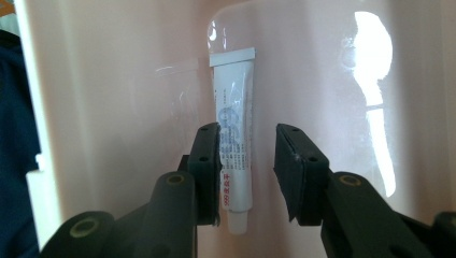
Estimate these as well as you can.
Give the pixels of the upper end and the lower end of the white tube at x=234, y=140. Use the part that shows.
x=232, y=49 and x=236, y=233

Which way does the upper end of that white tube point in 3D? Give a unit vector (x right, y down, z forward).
x=-0.02, y=-1.00, z=0.00

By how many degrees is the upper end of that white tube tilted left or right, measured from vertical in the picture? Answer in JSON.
{"direction": "left", "degrees": 1}

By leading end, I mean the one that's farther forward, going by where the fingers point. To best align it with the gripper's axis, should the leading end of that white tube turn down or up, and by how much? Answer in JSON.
{"turn": "down", "degrees": 72}

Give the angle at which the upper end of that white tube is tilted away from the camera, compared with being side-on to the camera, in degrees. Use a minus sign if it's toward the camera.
-3

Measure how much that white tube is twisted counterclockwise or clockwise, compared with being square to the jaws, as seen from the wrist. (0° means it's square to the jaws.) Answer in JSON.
{"direction": "counterclockwise", "degrees": 2}

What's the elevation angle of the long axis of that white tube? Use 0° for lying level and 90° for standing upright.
6°.

